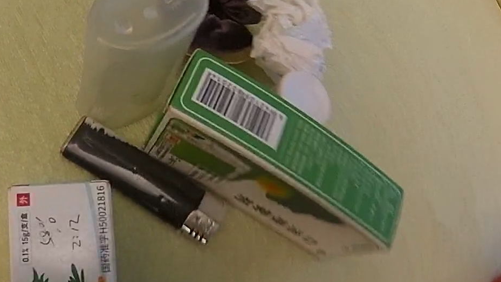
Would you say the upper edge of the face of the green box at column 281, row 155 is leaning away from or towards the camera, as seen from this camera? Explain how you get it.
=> Normal (right, down, forward): (0.43, -0.28, -0.86)
Result: away
